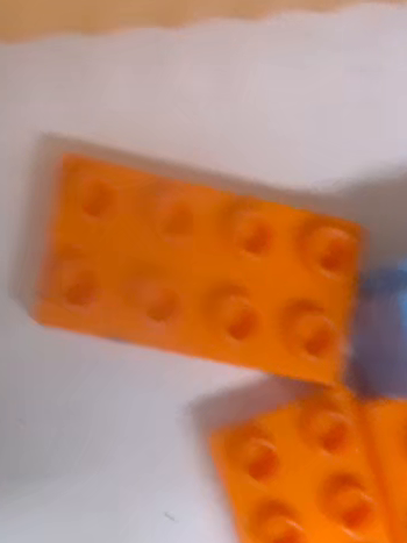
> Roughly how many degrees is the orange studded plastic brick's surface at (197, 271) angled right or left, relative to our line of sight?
11 deg right
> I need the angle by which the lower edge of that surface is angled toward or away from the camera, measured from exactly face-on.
6 deg toward the camera
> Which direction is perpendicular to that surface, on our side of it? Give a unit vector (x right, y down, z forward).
[0.19, -0.10, -0.98]
